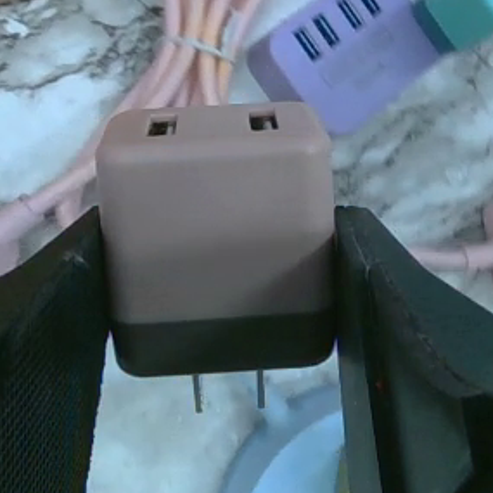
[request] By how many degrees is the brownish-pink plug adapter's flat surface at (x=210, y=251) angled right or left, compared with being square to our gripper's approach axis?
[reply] Right by 2°.
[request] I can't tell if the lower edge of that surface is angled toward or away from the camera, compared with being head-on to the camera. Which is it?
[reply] Away from the camera.
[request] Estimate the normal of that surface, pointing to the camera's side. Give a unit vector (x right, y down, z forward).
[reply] x=0.02, y=0.44, z=-0.90
